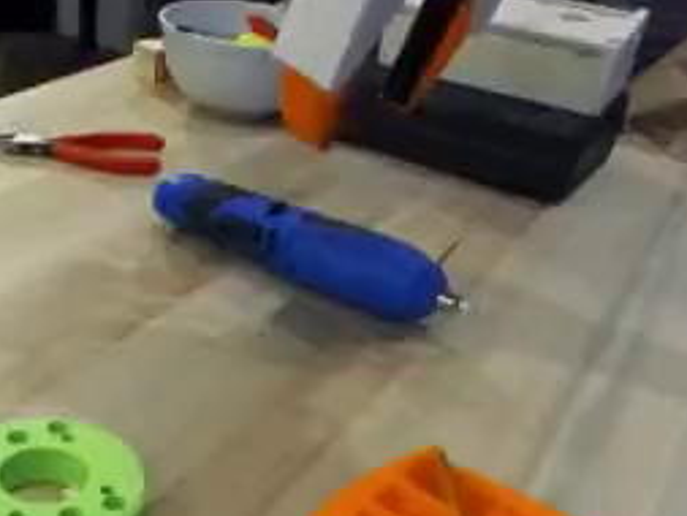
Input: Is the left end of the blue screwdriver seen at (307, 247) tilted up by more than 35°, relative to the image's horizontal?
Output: no
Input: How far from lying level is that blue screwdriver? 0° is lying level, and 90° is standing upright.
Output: 1°
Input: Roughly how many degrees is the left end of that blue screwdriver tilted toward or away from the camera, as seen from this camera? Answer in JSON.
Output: {"direction": "away", "degrees": 31}
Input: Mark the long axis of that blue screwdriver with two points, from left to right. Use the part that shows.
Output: (156, 186) and (458, 309)
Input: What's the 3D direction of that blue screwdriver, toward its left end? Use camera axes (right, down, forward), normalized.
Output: [-0.81, -0.33, 0.47]
